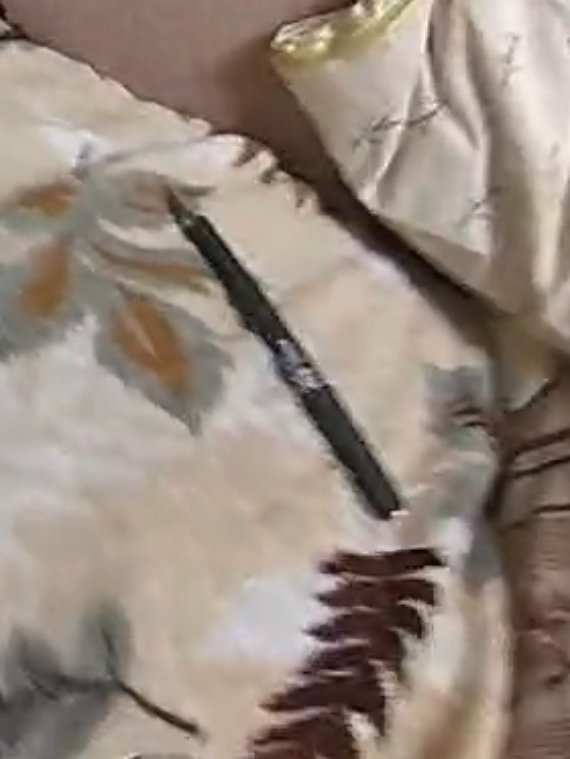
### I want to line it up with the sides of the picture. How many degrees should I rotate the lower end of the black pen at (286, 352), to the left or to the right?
Turn it 35 degrees left.

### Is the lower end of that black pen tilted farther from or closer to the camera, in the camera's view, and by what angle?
5 degrees closer.

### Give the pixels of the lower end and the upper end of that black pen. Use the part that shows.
(394, 517) and (169, 191)

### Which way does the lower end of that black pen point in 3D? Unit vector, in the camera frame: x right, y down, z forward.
[0.60, 0.80, -0.06]

